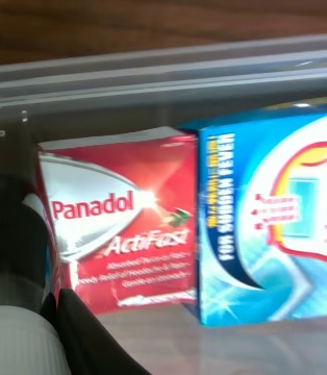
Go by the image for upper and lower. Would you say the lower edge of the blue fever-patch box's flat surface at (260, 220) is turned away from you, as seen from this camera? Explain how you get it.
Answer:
Normal (right, down, forward): (0.43, 0.13, -0.89)
Result: yes
